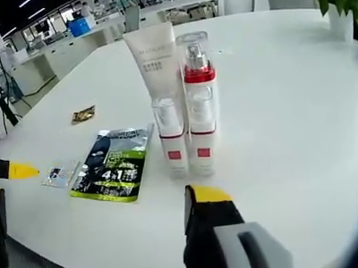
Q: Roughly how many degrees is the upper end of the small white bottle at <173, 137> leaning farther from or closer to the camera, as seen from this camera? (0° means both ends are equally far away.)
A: Closer by 38°
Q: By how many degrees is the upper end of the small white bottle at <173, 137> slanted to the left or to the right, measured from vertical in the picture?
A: Left by 11°
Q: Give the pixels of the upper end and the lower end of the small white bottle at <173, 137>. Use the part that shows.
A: <164, 96> and <180, 177>
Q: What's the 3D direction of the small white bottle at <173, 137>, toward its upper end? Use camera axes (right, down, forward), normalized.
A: [-0.16, -0.80, -0.58]
